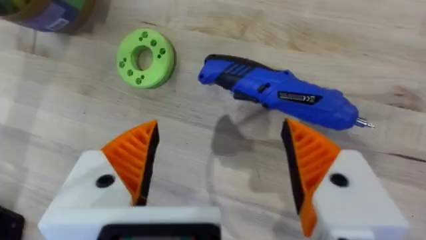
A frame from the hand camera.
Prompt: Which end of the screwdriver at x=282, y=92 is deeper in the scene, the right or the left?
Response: Left.

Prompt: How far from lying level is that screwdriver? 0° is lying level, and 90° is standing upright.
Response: 10°.

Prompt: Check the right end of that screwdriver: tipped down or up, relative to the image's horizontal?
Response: Down.

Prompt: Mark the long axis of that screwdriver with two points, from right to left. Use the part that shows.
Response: x=373, y=128 and x=203, y=61

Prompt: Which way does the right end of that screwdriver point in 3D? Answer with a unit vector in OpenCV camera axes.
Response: x=0.84, y=0.41, z=-0.36

